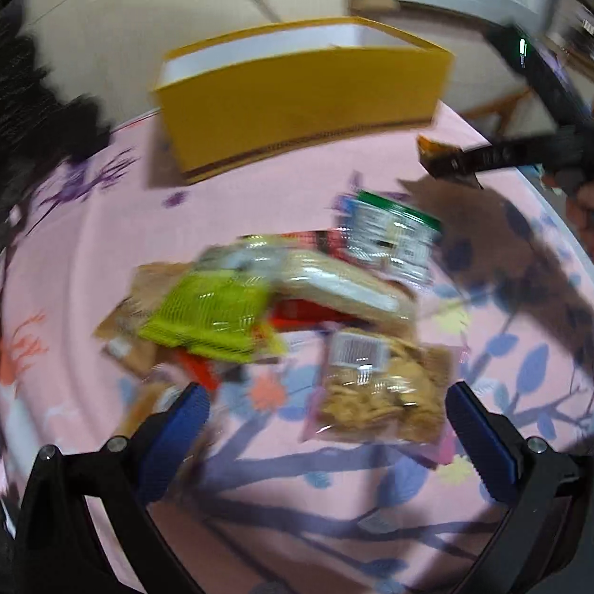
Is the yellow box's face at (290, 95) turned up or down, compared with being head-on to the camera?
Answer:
Down.
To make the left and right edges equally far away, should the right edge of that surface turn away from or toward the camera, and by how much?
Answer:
Turn it toward the camera by 18°.
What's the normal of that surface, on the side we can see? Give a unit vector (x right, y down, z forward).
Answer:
(0.33, 0.84, -0.42)
